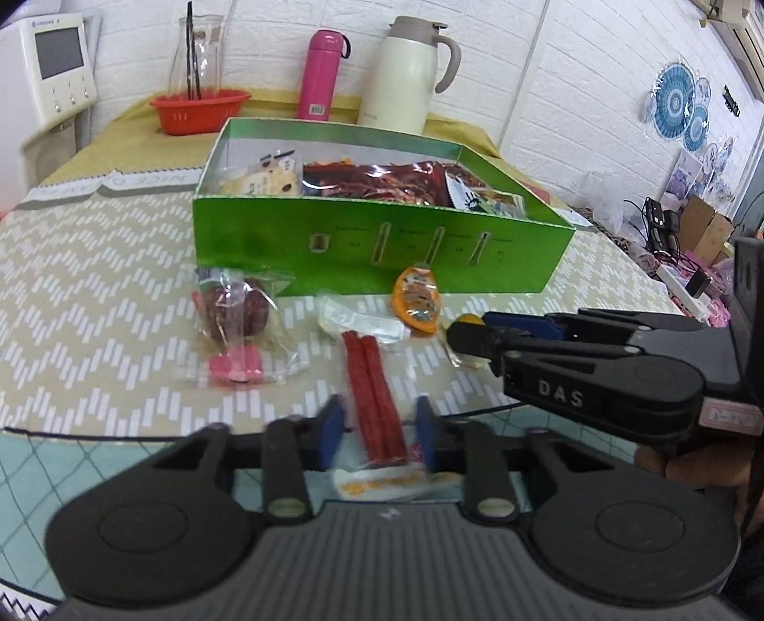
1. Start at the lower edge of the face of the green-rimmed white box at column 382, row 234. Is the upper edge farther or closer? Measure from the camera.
Closer
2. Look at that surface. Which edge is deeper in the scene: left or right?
Right
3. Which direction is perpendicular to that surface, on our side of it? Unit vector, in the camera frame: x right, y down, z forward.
[0.28, 0.68, -0.68]
